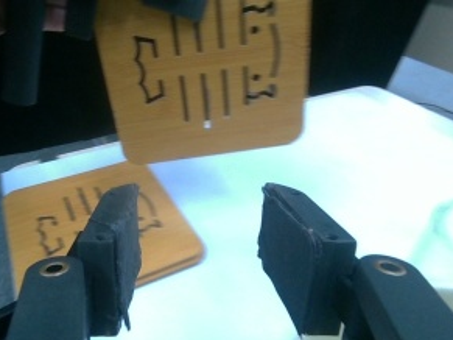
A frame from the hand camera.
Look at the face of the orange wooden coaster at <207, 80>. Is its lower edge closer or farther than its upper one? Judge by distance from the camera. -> farther
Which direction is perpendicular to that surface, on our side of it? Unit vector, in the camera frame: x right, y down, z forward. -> [0.14, 0.43, -0.89]
